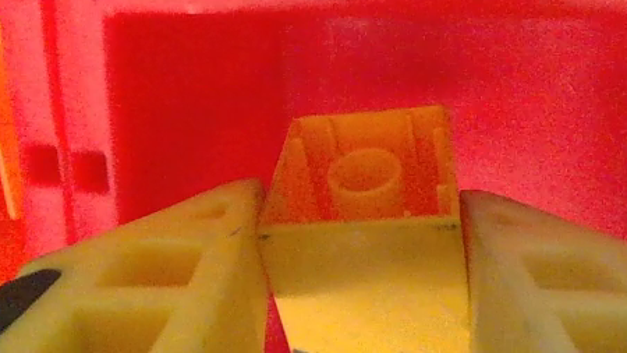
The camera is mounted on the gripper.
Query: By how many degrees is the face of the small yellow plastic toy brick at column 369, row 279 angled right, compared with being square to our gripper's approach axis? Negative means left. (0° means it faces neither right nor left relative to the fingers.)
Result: -4
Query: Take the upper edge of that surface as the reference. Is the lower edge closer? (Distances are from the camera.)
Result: No
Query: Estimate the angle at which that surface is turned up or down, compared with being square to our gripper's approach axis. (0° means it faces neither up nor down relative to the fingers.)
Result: 5 deg up
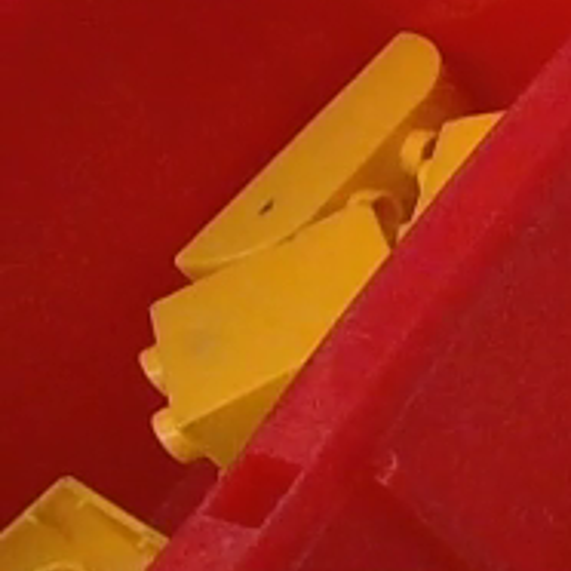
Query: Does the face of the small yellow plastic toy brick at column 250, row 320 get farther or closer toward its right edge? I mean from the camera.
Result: Closer
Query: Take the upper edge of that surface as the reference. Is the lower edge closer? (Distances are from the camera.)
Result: Yes
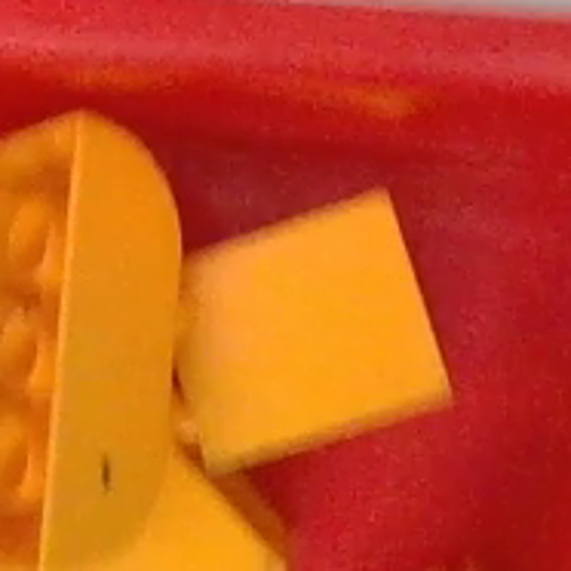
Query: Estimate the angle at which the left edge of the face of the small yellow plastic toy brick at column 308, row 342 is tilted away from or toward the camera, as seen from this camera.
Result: 0 deg
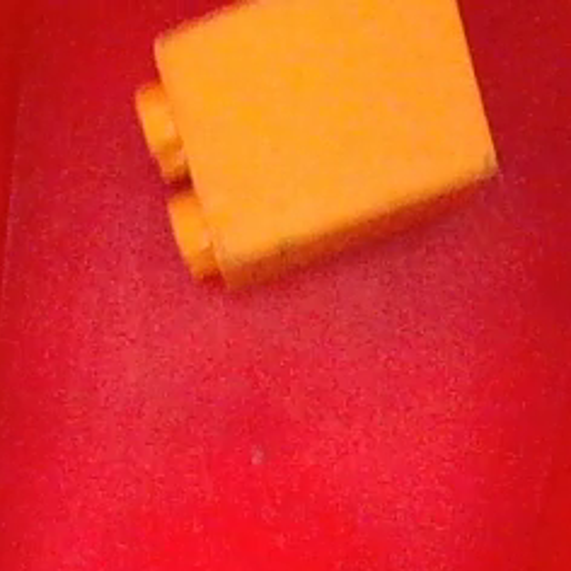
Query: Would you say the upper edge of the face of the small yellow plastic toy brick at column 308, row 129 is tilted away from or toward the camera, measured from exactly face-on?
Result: Away from the camera
